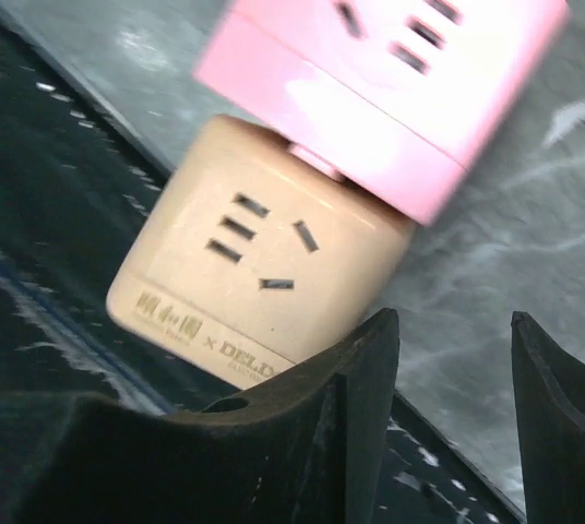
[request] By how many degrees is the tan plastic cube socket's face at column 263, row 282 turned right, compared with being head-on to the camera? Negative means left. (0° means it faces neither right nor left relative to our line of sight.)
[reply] -21
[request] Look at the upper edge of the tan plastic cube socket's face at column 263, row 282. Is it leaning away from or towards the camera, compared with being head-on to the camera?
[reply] towards the camera
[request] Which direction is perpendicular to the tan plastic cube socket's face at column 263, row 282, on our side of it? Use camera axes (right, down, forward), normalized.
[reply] (-0.31, 0.18, -0.93)
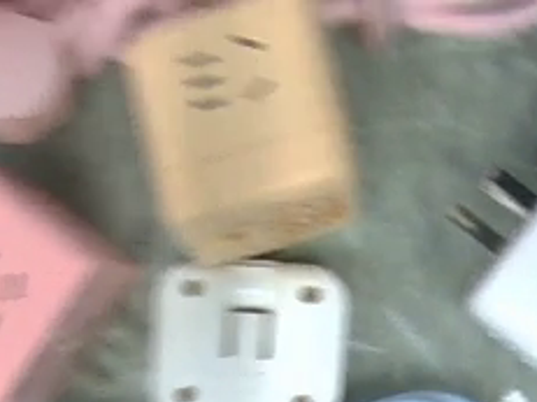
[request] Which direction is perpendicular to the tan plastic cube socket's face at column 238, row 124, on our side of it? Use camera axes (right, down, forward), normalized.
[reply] (-0.15, -0.25, -0.96)
